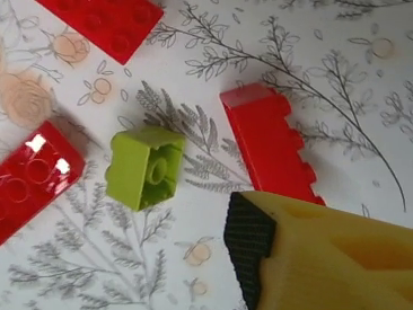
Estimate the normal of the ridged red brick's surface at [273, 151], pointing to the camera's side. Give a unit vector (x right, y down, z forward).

x=0.09, y=0.31, z=-0.95

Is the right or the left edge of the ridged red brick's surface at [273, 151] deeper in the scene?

right

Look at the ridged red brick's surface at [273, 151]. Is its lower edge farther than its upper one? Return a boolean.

true

